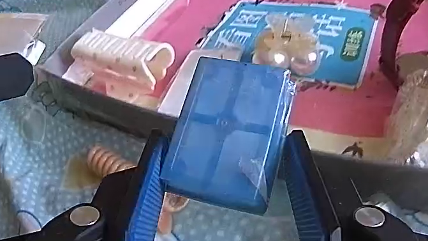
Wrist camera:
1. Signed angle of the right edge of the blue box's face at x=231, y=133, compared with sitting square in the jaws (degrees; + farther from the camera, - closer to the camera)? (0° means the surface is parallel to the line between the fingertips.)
-7
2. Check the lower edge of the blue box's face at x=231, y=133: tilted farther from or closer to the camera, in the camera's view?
Closer to the camera.
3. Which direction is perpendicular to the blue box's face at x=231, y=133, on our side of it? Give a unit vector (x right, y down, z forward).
x=-0.15, y=-0.35, z=-0.93
